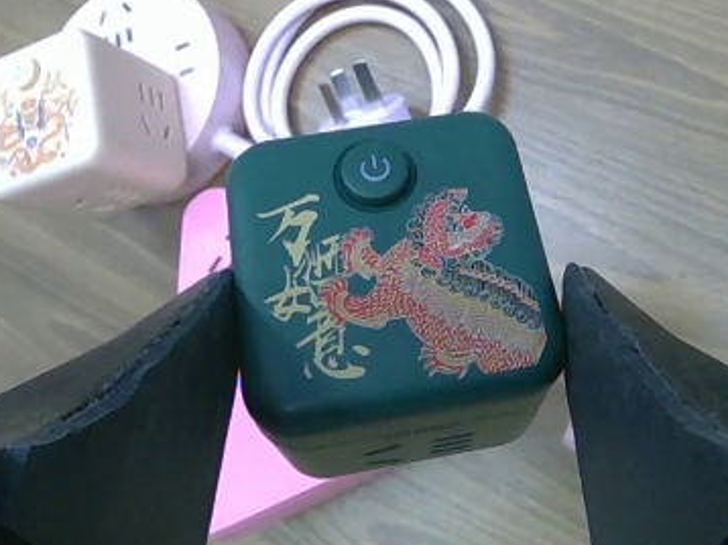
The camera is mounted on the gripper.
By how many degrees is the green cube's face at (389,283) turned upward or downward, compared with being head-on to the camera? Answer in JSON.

{"direction": "up", "degrees": 20}

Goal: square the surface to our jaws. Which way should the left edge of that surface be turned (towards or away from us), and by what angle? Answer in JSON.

{"turn": "away", "degrees": 3}

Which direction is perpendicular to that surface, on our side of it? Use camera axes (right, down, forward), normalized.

x=-0.03, y=-0.35, z=-0.94

